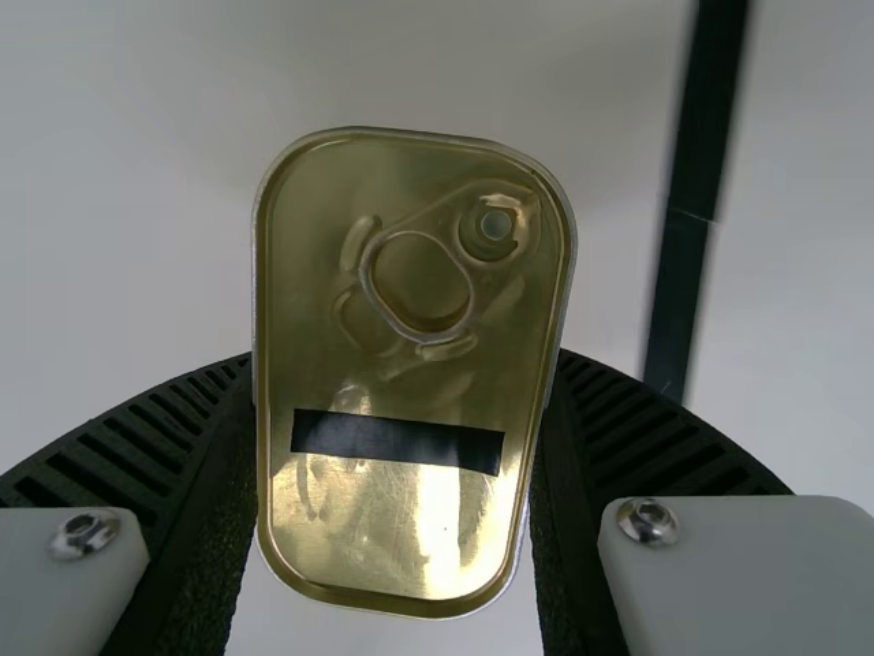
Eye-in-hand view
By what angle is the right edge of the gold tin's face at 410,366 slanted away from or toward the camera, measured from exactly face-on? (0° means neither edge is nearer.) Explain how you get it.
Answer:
Normal (right, down, forward): x=-0.04, y=0.18, z=-0.98
Result: 5 degrees toward the camera
